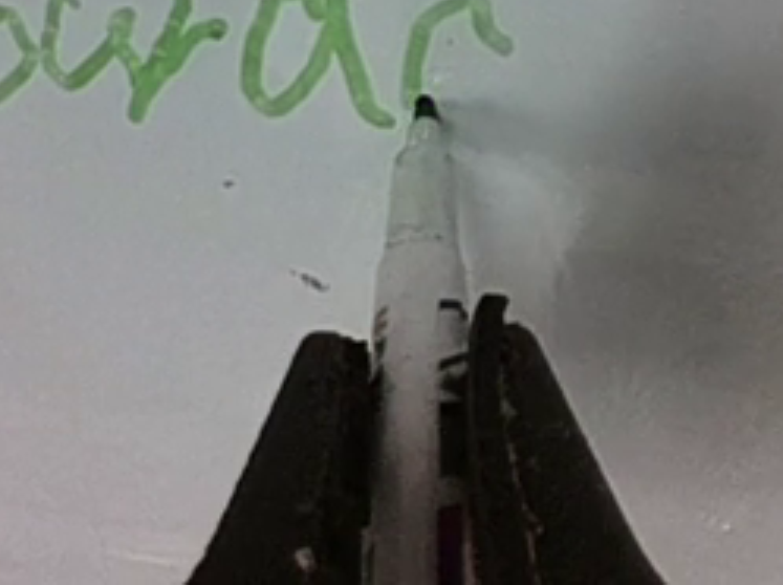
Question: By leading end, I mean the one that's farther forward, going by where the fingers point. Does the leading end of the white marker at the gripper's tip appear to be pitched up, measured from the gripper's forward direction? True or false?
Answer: false

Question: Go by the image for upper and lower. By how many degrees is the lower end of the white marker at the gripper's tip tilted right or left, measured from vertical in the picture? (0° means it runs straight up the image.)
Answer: left by 1°

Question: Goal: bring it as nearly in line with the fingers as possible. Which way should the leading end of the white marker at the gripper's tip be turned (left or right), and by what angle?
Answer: turn it left by 1°

